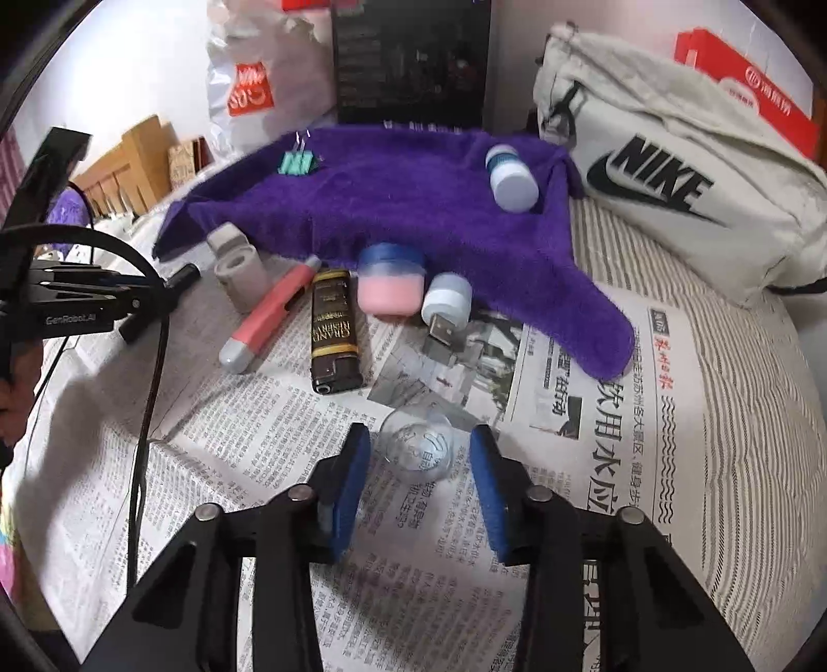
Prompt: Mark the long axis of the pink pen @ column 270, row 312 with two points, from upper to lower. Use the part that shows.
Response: column 317, row 257 and column 226, row 369

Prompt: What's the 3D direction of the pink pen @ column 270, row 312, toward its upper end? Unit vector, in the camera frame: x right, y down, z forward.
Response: x=0.36, y=-0.73, z=0.58

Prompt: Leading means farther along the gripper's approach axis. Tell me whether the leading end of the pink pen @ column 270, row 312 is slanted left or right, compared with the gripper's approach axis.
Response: Right.

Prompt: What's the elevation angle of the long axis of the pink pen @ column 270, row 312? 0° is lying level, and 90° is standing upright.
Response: 3°.

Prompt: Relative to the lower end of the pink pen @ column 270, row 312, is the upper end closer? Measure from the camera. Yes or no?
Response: No.

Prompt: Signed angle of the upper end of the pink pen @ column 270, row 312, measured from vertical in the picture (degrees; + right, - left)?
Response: 39

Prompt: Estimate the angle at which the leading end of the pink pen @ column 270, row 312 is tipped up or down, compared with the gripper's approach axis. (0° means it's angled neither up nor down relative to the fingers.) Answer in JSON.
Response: {"direction": "up", "degrees": 39}

